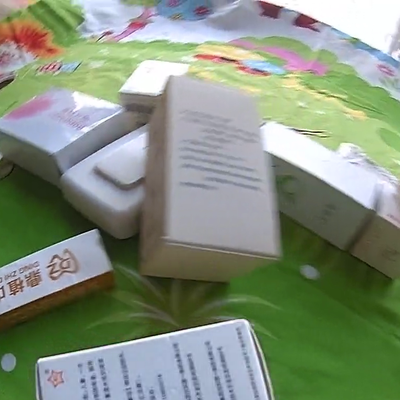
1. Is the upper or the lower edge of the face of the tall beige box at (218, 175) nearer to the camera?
the lower edge
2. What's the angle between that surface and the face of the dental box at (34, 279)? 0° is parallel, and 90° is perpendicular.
21°
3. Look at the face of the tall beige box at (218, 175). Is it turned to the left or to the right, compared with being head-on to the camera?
to the right
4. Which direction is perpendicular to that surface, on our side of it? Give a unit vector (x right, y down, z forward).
[0.34, -0.43, -0.83]
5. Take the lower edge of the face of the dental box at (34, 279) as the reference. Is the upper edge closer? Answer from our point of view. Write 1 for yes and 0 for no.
0
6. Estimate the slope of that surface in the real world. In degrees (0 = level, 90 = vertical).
0°
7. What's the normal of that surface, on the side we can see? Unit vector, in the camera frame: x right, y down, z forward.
[0.09, -0.68, -0.73]
